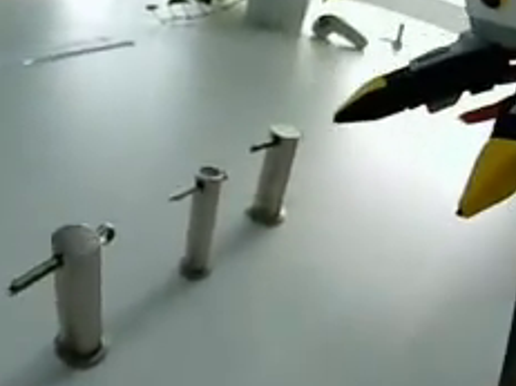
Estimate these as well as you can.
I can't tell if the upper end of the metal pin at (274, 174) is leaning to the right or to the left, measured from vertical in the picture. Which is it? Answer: To the right.
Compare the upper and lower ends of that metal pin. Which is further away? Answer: The lower end.
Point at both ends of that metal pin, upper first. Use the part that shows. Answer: (286, 125) and (263, 223)
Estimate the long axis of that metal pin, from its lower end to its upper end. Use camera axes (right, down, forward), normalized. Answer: x=0.19, y=-0.86, z=-0.48
